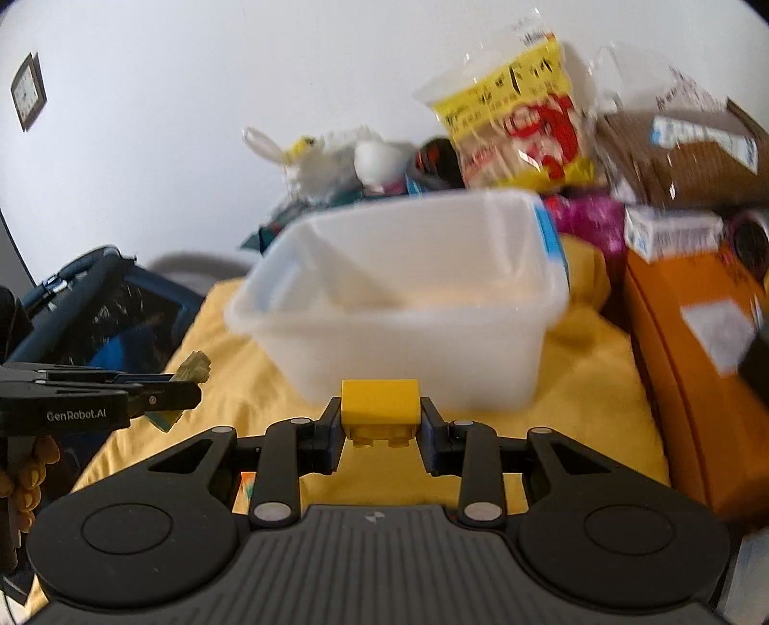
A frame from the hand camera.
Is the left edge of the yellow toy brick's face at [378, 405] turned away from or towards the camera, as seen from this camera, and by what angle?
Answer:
2 degrees away
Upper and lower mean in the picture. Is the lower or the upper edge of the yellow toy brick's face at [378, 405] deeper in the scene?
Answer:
Upper
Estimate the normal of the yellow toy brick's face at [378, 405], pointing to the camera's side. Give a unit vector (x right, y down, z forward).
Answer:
[-0.02, -0.71, -0.70]
